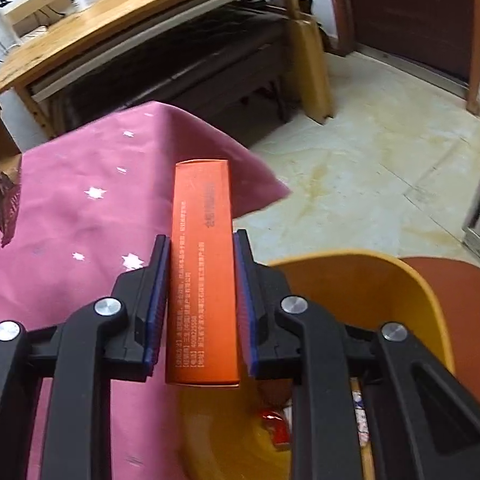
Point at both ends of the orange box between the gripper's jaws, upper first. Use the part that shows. [200, 159] and [201, 385]
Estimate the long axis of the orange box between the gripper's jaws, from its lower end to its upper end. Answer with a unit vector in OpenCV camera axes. x=-0.07, y=-0.86, z=0.51
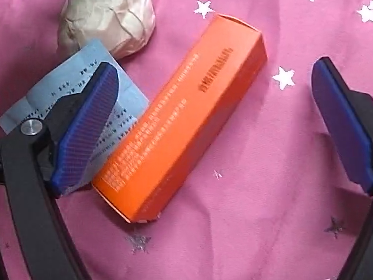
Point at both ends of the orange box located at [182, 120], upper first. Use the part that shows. [245, 23] and [116, 213]
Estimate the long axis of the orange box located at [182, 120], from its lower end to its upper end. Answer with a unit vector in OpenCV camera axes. x=0.54, y=-0.84, z=-0.03
